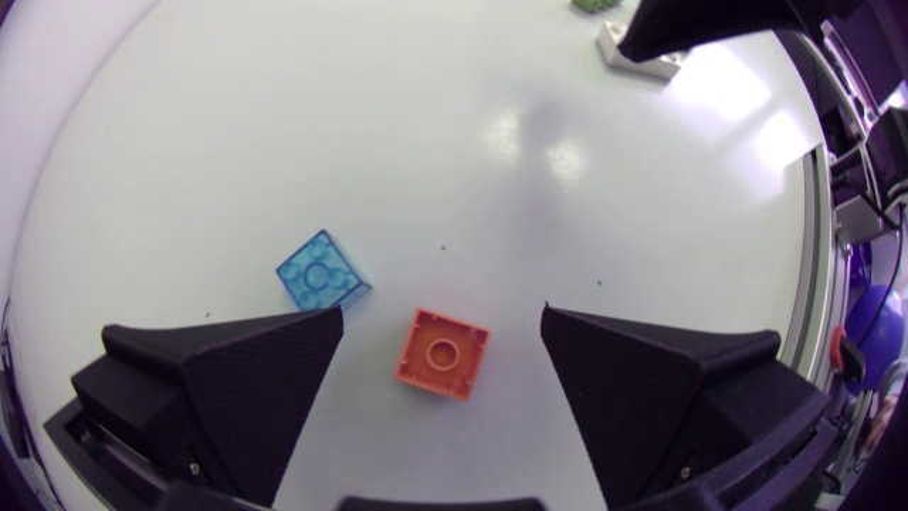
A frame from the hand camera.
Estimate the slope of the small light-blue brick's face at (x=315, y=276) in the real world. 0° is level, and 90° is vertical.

2°

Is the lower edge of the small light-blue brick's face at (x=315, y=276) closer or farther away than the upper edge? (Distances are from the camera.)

closer

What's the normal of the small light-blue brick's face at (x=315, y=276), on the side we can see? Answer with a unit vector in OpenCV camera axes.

x=0.04, y=-0.21, z=-0.98

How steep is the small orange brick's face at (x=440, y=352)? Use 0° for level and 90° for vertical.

5°

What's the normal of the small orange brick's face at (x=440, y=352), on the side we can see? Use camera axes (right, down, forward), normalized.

x=-0.02, y=-0.10, z=-0.99

